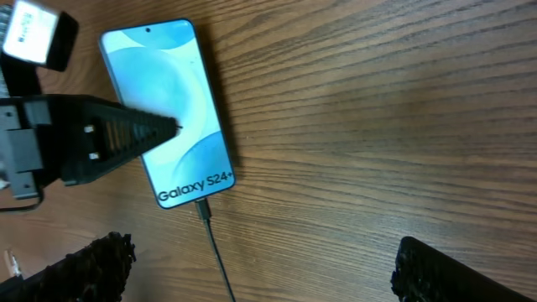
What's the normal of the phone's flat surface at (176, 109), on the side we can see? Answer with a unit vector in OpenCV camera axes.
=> x=0.27, y=0.20, z=-0.94
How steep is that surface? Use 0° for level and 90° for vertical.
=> 43 degrees
